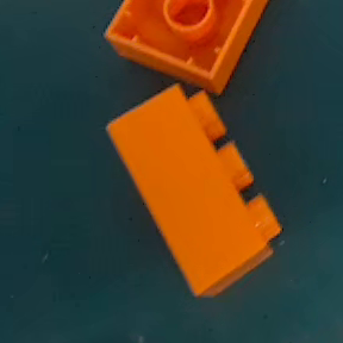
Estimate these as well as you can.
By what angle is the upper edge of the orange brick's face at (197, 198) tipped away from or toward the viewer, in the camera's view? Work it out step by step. Normal (right, down, forward): (-0.15, -0.14, -0.98)
Result: Away from the viewer by 7°.
